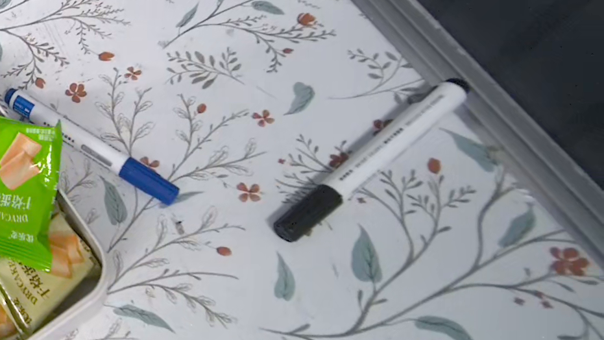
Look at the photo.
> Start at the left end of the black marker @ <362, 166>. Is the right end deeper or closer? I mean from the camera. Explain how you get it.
Ends: right <462, 80>; left <280, 237>
Axis, left to right (right, down, forward): [0.60, -0.60, 0.53]
Result: deeper
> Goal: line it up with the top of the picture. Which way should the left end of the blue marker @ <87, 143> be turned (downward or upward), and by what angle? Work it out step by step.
Ends: left <6, 92>; right <176, 198>
Result: turn it 32 degrees down
